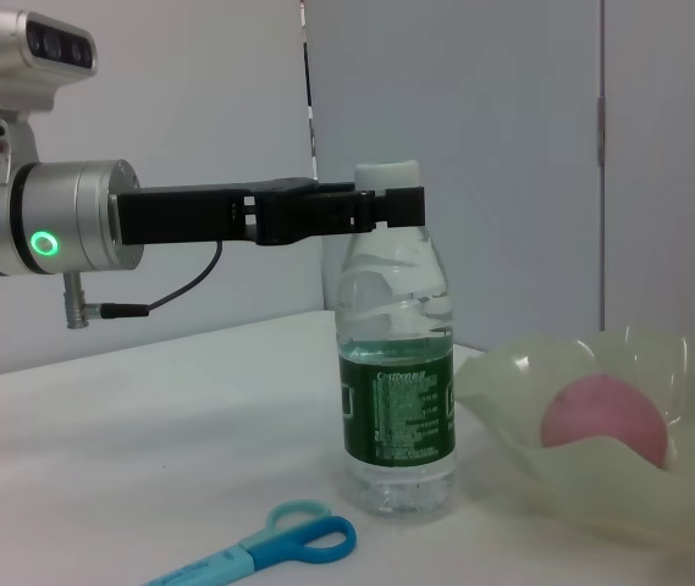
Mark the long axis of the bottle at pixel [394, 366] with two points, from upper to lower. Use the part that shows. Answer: [386, 224] and [403, 516]
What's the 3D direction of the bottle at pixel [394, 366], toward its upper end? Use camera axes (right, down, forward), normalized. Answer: (-0.06, -0.99, -0.09)
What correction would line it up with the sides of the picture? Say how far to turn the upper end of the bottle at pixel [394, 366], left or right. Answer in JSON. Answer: {"turn": "right", "degrees": 3}
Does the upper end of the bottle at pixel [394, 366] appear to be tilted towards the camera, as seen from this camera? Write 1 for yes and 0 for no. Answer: 1
